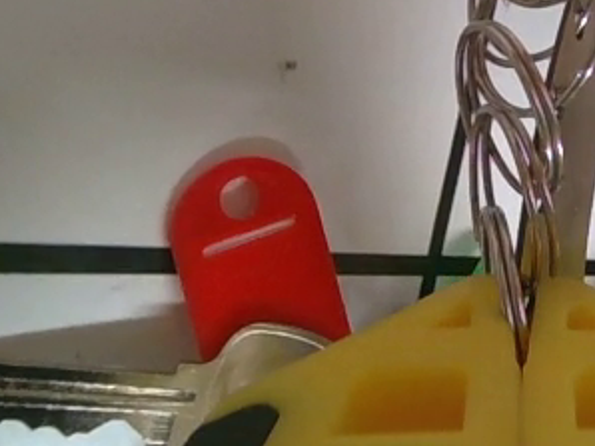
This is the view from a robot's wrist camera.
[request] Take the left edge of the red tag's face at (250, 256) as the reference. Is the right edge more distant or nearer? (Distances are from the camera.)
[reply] More distant.
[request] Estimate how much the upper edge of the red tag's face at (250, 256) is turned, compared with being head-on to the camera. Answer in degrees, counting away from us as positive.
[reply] -12
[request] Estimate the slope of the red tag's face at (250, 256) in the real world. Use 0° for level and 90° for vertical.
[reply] 7 degrees.
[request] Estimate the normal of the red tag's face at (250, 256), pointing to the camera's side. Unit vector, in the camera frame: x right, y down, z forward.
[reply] [0.49, 0.15, -0.86]
